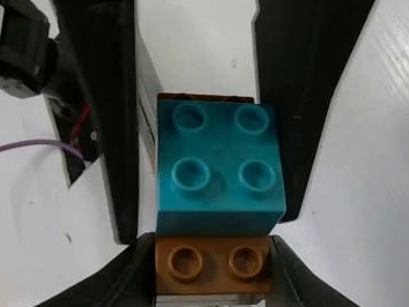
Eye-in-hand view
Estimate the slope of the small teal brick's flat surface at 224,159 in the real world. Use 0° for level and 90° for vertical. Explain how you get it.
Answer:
Normal (right, down, forward): (0.09, -0.45, -0.89)
Up: (-0.61, -0.22, -0.77)
Result: 44°
